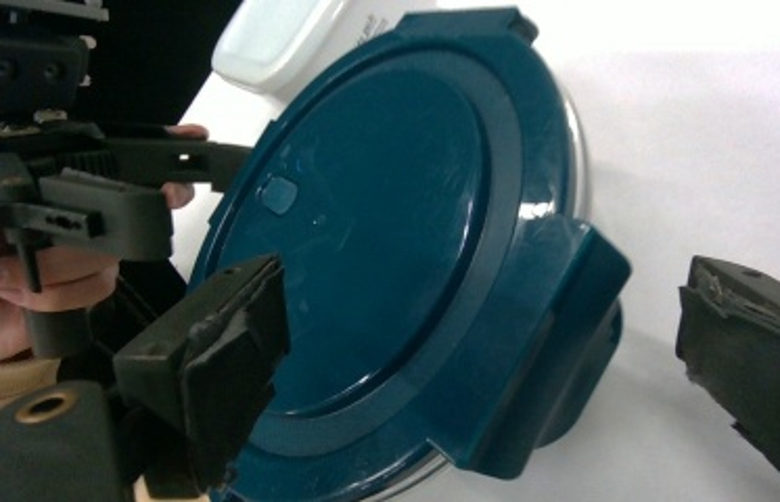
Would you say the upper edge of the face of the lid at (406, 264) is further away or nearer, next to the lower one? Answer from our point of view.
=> further away
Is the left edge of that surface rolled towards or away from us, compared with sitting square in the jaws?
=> away
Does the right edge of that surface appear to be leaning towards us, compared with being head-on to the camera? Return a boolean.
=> true
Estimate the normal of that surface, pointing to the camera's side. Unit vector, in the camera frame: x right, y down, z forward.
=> [-0.66, -0.36, -0.65]
